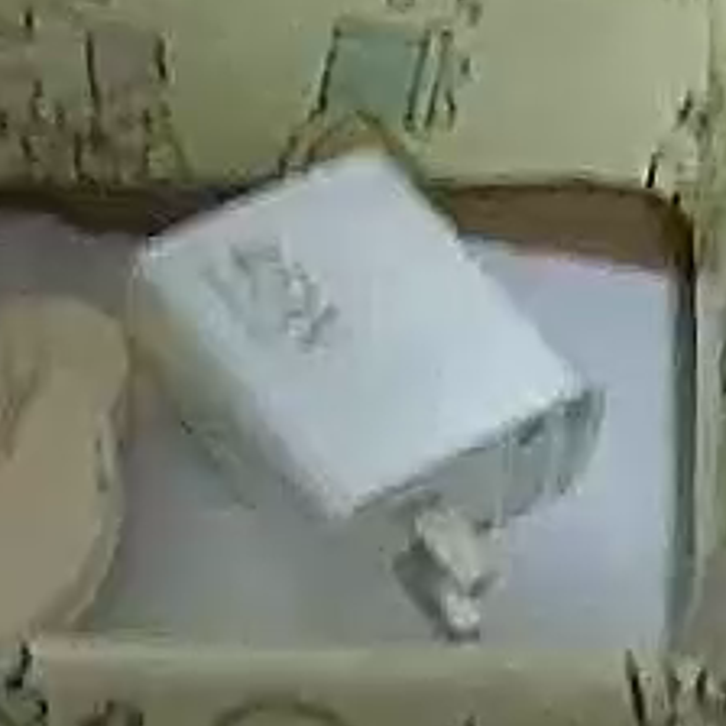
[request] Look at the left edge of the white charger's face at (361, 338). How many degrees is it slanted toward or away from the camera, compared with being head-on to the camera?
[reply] Toward by 2°.
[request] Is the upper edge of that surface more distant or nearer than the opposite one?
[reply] More distant.
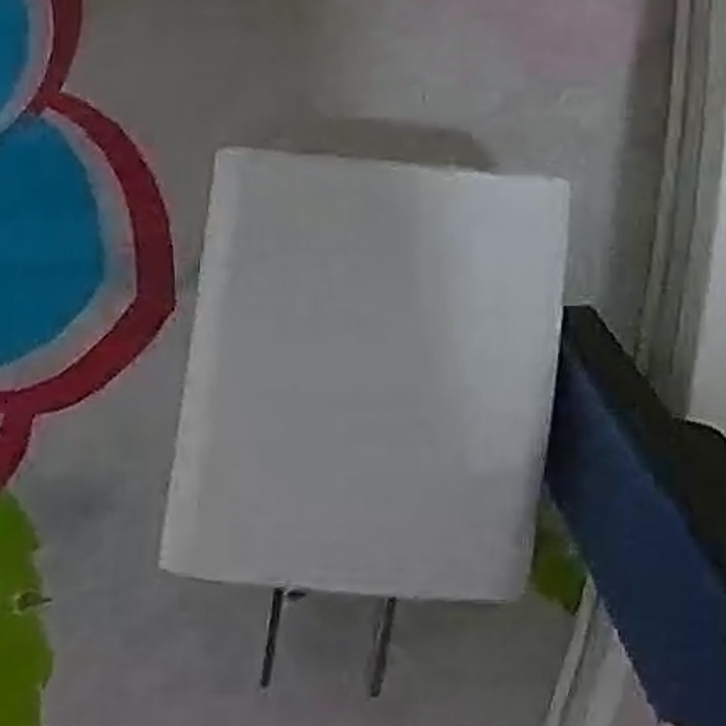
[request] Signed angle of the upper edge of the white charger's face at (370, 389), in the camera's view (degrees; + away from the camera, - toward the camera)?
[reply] -5
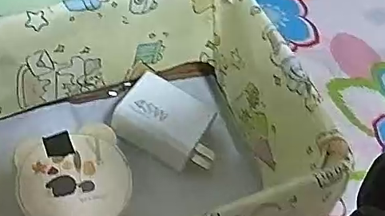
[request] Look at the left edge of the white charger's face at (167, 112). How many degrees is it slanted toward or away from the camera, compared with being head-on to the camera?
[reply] Toward by 13°.
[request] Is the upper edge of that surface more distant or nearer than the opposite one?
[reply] More distant.
